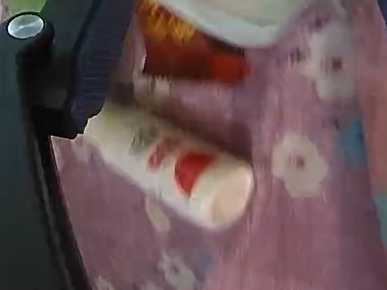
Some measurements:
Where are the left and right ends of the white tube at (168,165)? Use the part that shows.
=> (95,114) and (244,210)
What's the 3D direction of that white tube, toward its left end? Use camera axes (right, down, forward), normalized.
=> [-0.70, -0.43, 0.58]
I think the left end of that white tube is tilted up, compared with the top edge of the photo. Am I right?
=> Yes.
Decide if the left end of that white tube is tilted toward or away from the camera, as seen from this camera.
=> Away from the camera.
